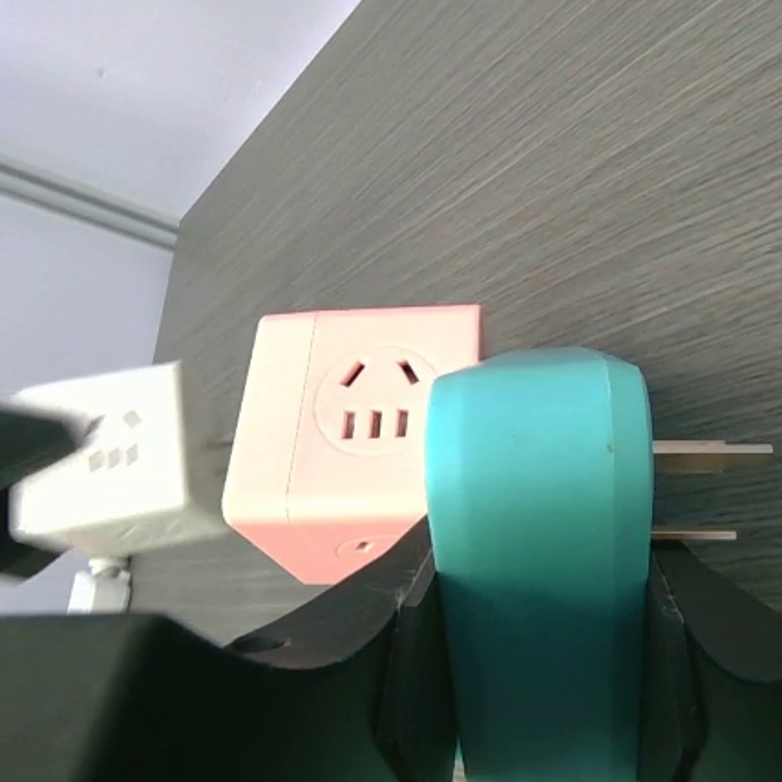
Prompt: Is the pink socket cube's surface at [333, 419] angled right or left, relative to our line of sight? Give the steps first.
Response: Normal (right, down, forward): [-0.23, -0.49, -0.84]
Result: left

